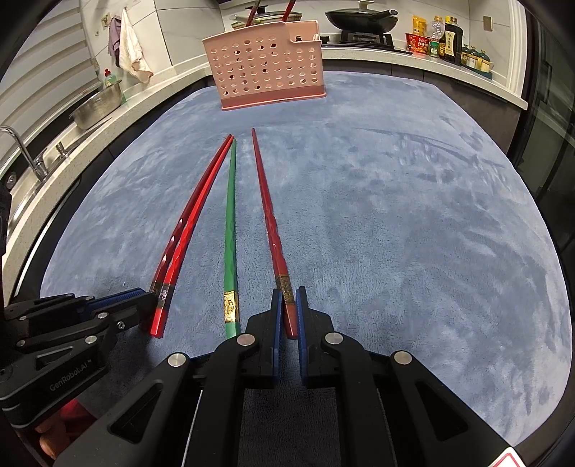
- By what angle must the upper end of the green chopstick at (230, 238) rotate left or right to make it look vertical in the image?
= 0 degrees
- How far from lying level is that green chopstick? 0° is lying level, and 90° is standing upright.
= 1 degree
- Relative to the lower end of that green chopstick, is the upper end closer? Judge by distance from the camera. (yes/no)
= No
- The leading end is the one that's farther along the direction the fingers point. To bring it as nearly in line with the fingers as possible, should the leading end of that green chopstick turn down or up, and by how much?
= Turn it down by 37 degrees
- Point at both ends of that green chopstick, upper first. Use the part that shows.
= (234, 138) and (234, 338)
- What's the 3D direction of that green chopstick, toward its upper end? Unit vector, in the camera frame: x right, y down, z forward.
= (-0.16, -0.76, 0.63)
